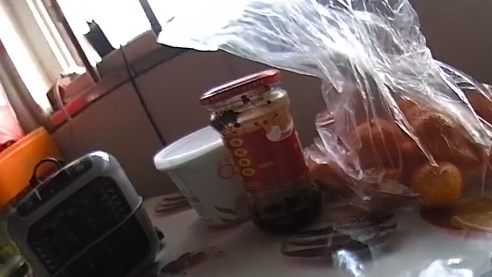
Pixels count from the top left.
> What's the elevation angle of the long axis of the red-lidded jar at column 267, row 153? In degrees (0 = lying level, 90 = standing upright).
89 deg
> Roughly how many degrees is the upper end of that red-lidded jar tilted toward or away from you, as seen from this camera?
toward by 16 deg
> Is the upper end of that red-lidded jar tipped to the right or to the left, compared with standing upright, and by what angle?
right by 1 deg
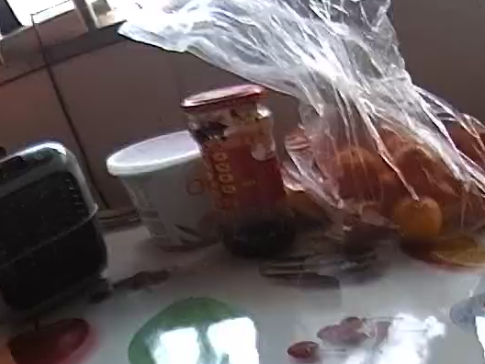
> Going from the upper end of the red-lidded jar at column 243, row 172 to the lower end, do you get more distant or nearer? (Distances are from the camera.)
more distant
